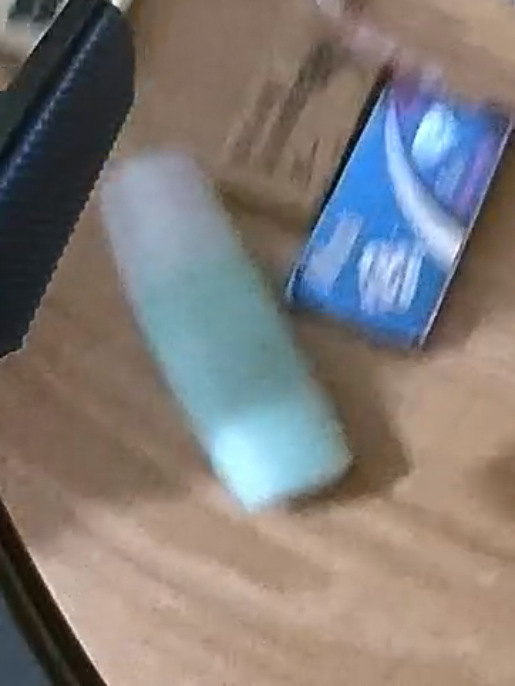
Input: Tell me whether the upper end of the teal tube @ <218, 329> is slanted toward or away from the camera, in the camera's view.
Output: Away
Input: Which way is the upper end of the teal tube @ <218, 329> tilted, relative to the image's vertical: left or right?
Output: Left
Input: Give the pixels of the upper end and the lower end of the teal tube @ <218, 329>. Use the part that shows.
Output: <140, 151> and <307, 499>
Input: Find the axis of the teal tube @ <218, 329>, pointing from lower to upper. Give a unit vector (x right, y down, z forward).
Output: (-0.40, -0.88, 0.24)
